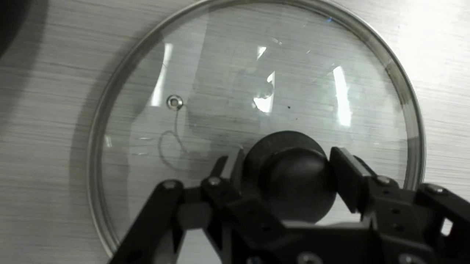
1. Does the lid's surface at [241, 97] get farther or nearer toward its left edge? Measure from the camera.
Nearer
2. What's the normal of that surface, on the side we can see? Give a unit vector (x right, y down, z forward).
(0.16, 0.11, -0.98)
